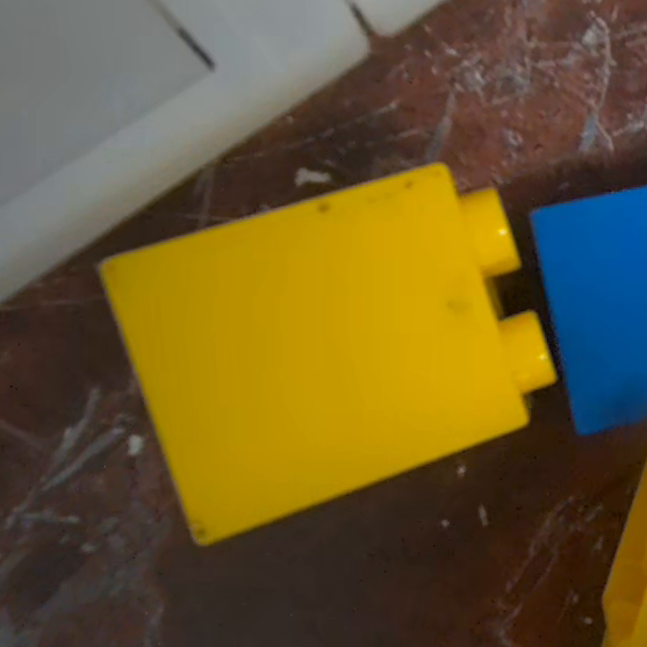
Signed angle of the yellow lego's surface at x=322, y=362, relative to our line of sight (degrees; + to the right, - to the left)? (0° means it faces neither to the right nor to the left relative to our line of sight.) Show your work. Normal (right, down, forward): (-0.25, 0.01, -0.97)
Result: -15
